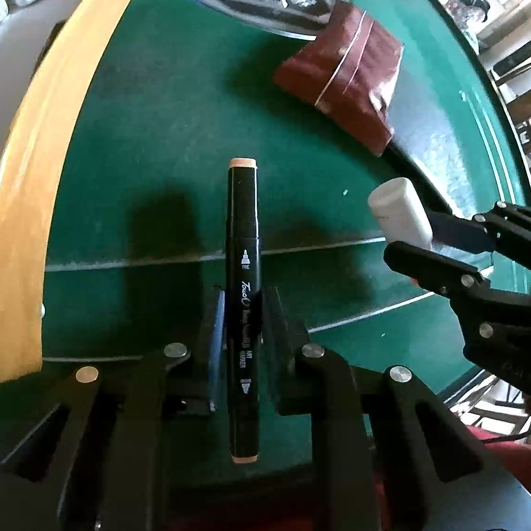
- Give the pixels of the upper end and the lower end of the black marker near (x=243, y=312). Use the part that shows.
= (x=242, y=158) and (x=243, y=463)
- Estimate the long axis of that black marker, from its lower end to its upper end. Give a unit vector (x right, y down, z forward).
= [-0.01, -1.00, 0.04]
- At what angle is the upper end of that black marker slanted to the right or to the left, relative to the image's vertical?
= 0 deg.
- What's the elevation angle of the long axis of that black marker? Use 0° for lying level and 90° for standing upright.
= 1 deg.
